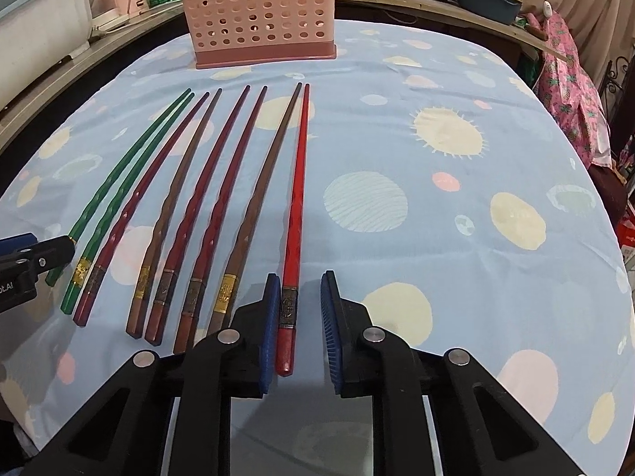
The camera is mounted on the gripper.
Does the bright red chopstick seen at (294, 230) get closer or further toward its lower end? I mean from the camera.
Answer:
closer
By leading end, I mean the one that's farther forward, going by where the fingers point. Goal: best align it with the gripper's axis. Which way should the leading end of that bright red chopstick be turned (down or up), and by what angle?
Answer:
turn it down by 37°
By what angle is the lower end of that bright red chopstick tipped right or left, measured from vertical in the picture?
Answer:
left by 5°
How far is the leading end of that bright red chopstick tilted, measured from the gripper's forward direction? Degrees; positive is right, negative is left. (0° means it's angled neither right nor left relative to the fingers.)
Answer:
4
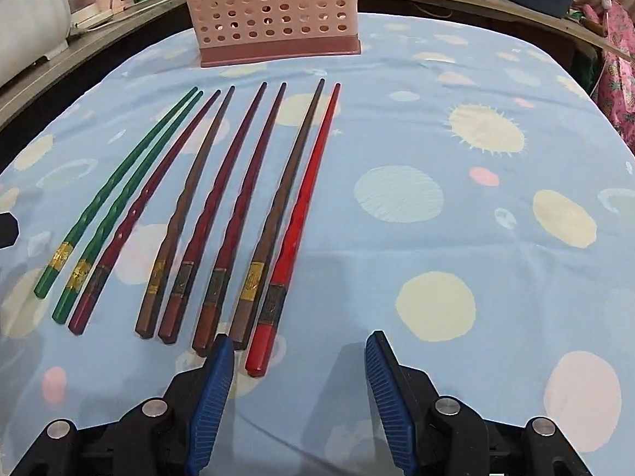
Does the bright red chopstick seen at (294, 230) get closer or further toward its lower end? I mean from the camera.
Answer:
closer
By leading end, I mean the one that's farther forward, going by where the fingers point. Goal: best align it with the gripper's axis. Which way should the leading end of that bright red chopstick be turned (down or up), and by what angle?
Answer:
turn it down by 39°
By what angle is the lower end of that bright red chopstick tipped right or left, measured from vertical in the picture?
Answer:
left by 16°
